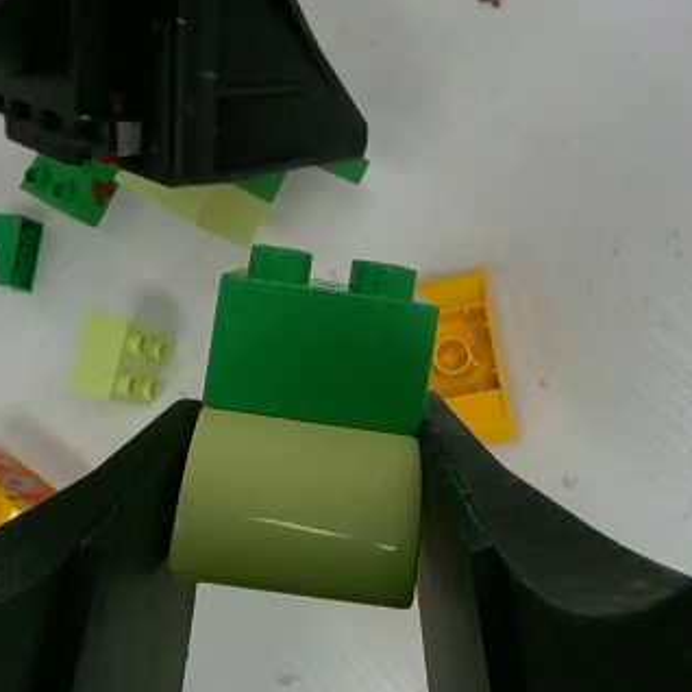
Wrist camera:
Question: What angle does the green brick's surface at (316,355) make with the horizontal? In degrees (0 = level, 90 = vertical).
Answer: 18 deg.

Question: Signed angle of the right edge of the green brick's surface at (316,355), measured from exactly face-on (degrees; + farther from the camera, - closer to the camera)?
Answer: -2

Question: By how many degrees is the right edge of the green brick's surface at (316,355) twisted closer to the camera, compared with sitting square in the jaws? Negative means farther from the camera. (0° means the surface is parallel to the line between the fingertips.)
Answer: 0

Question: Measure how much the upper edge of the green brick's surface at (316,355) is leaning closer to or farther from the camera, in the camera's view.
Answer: Farther from the camera by 5 deg.

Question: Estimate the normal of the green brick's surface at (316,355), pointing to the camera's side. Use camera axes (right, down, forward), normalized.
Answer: x=0.00, y=-0.10, z=-0.99

